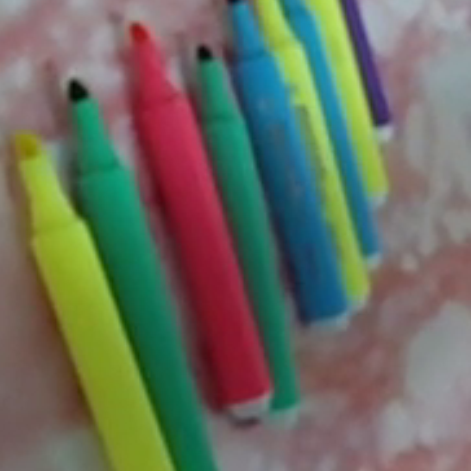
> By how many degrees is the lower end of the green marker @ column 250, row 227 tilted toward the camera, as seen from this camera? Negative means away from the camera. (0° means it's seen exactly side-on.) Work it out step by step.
Ends: lower column 293, row 409; upper column 203, row 47
Axis, upper to lower (right, down, forward): [0.24, 0.97, 0.04]
Result: -2
